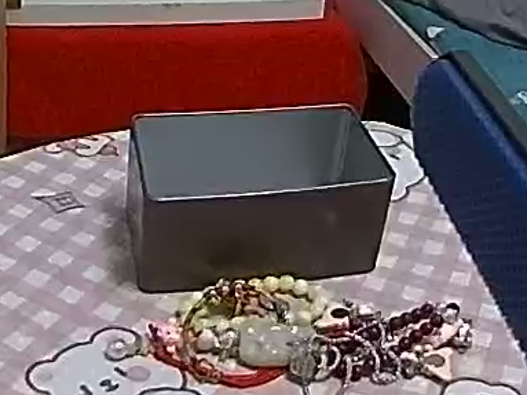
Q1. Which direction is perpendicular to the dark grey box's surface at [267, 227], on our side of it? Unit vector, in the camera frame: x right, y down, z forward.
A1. (0.23, 0.56, -0.80)

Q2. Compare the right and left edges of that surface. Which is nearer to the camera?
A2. left

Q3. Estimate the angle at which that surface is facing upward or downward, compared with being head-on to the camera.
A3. 37 degrees down

